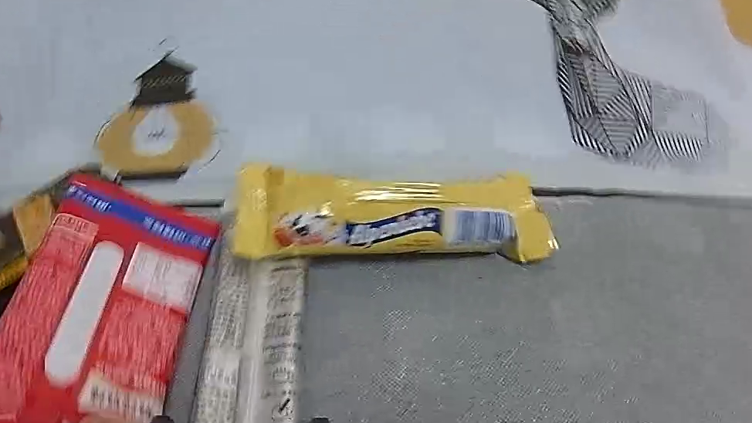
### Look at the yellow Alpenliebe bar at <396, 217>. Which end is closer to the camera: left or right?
the left end

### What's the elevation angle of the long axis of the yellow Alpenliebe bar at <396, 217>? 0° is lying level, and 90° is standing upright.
2 degrees

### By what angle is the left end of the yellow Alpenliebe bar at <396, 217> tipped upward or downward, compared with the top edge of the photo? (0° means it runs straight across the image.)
1 degree upward

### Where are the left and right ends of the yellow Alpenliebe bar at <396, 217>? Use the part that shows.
<233, 216> and <558, 222>

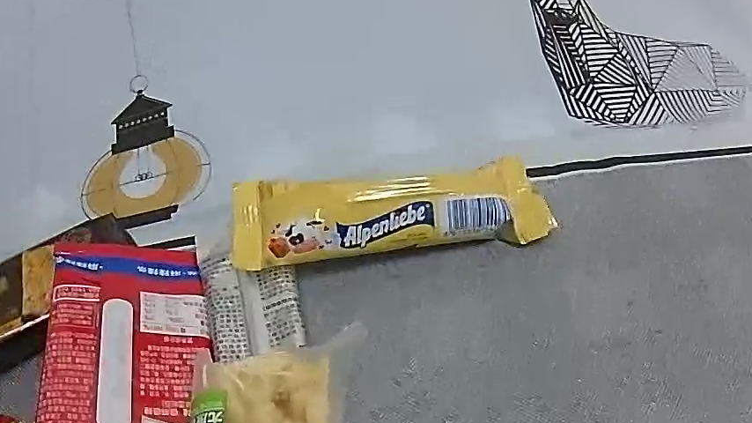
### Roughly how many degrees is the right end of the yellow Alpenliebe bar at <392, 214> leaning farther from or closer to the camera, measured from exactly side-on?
5 degrees farther from the camera

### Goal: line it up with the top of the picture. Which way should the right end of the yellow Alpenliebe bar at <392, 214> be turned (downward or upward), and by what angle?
turn it 7 degrees downward

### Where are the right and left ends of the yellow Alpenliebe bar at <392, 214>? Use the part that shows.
<554, 198> and <230, 236>

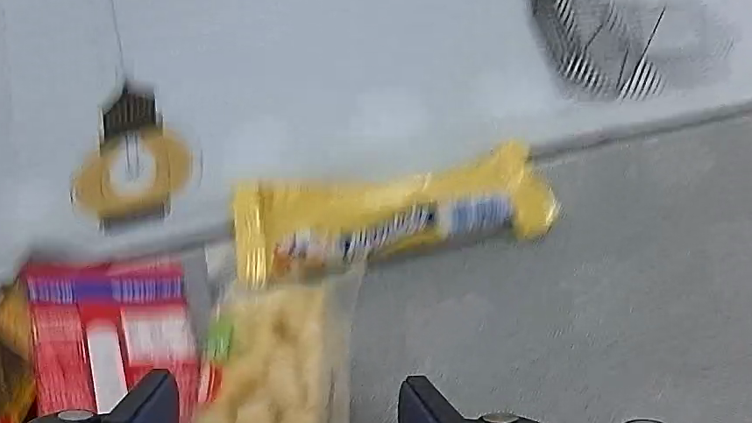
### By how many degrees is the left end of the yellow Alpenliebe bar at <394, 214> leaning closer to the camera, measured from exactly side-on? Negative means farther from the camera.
6

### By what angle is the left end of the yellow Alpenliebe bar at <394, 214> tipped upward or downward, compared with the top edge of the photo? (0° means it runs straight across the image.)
12 degrees downward

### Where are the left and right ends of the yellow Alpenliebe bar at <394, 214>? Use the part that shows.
<233, 247> and <553, 182>

